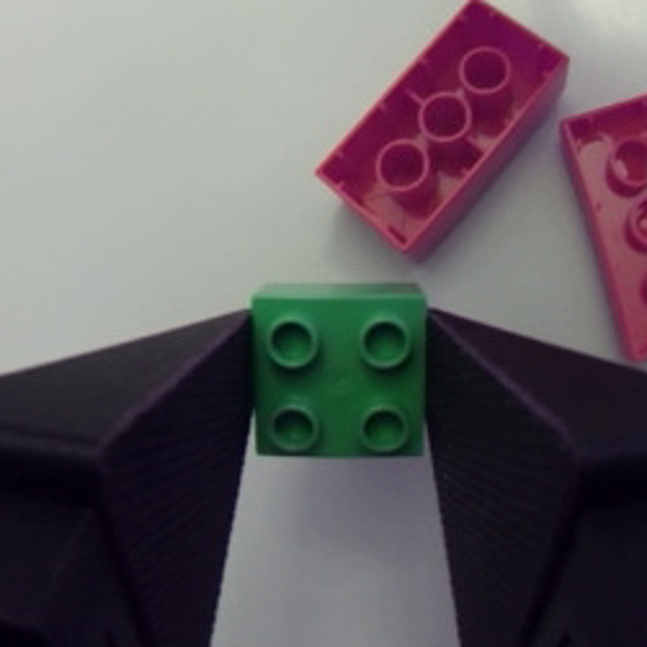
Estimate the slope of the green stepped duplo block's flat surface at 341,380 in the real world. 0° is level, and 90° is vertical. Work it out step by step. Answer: Normal (right, down, forward): x=-0.06, y=0.20, z=-0.98
Up: x=-0.31, y=-0.05, z=-0.95
Result: 21 deg
